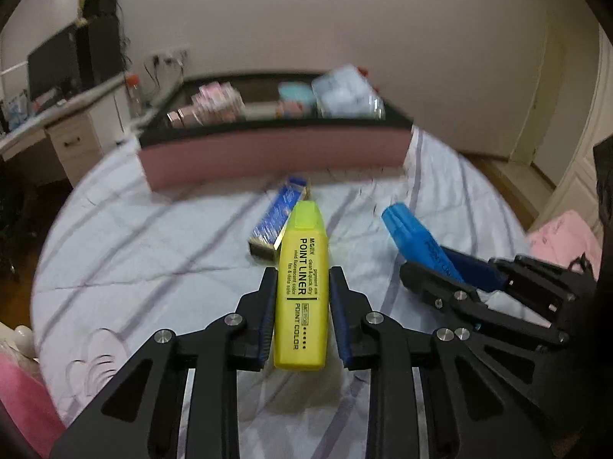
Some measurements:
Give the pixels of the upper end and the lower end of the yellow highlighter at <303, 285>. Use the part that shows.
<306, 198> and <300, 370>
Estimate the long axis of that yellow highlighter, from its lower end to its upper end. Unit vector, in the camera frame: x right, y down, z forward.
(0.02, -0.77, 0.64)
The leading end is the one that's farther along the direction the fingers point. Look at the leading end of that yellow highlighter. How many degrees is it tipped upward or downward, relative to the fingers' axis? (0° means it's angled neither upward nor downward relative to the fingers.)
31 deg up.
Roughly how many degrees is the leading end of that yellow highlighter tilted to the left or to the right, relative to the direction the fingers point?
3 deg right.
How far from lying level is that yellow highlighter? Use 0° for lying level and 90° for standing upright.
2 deg.
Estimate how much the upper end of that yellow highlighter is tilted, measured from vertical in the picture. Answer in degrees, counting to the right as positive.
2
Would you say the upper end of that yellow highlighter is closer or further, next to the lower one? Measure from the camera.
Further.
